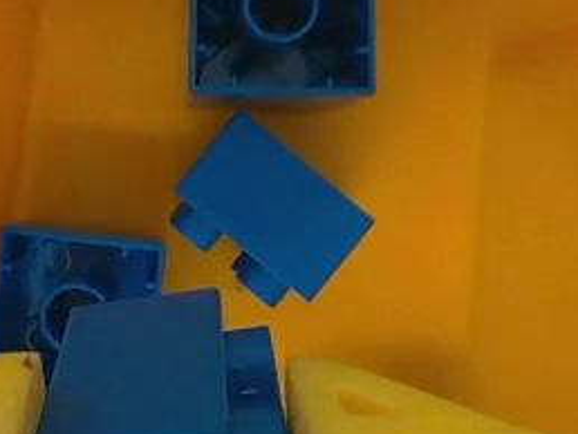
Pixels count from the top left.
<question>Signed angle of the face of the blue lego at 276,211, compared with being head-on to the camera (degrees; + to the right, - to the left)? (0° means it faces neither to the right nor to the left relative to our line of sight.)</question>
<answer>5</answer>
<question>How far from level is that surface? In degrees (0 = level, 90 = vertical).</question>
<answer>2 degrees</answer>
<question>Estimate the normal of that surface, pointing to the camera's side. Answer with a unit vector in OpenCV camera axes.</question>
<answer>(0.10, 0.09, -0.99)</answer>
